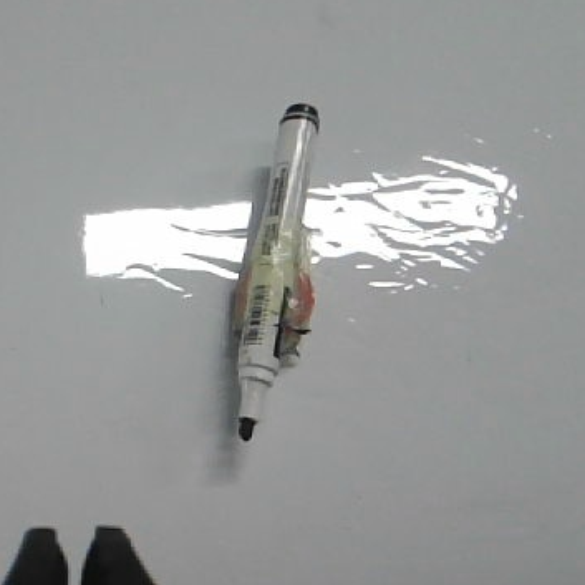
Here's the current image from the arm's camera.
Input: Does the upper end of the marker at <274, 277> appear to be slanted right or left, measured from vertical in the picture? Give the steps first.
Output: Ends: upper <301, 103>; lower <249, 440>
Result: right
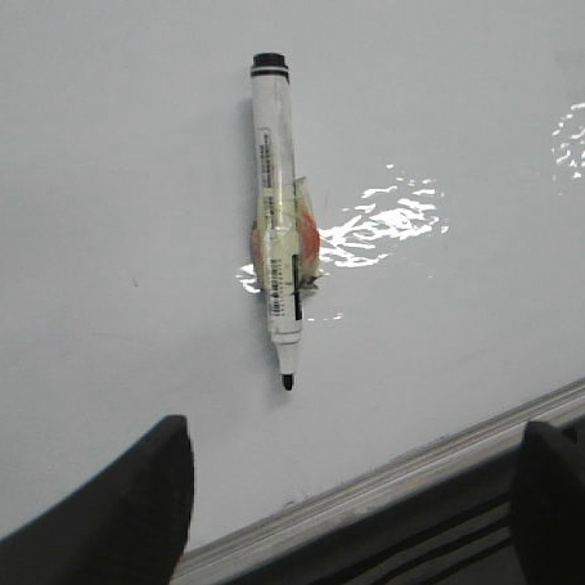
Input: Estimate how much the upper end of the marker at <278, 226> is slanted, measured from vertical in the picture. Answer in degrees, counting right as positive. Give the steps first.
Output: Ends: upper <267, 53>; lower <288, 389>
Result: -4
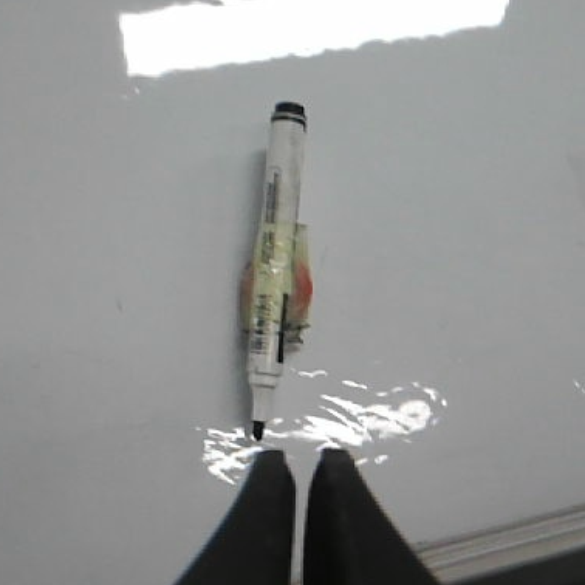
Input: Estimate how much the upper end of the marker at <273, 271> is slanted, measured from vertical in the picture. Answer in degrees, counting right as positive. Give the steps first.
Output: Ends: upper <291, 102>; lower <255, 438>
Result: 6
